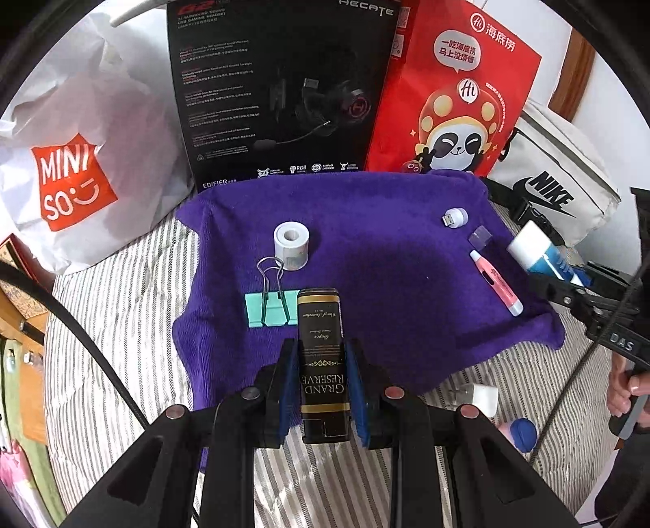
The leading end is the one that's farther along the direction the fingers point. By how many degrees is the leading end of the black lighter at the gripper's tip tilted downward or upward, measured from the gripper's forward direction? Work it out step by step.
Ends: upper (x=318, y=288); lower (x=325, y=443)
Axis, lower to upper (right, down, forward): [-0.05, -0.88, 0.47]
Fingers: [-0.03, -0.20, 0.98]
Result: 51° upward
